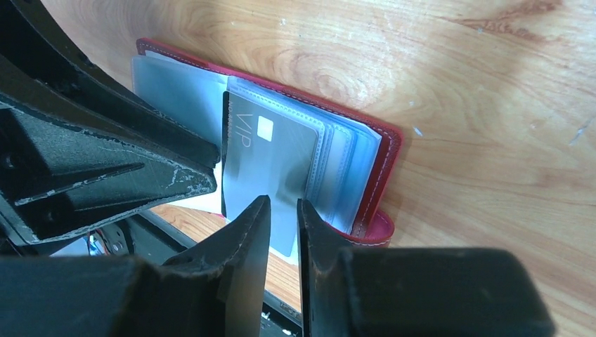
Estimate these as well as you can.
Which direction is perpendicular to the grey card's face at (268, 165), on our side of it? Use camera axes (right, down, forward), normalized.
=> x=-0.52, y=0.42, z=-0.74
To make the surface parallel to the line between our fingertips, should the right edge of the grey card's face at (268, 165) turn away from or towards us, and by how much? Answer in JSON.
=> {"turn": "away", "degrees": 31}
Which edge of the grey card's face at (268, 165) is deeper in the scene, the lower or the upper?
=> the lower edge
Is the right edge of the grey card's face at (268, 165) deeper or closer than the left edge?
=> closer
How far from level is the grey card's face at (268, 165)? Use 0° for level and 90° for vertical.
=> 1°
